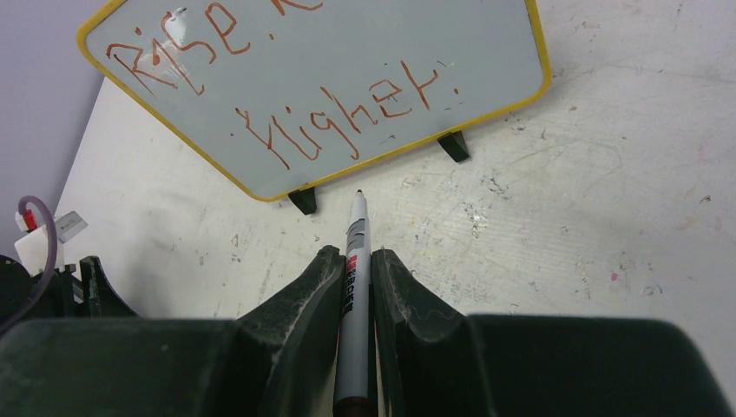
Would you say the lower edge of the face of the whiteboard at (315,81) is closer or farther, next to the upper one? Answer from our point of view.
Farther.
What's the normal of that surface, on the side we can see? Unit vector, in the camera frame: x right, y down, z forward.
[-0.05, 0.78, -0.63]
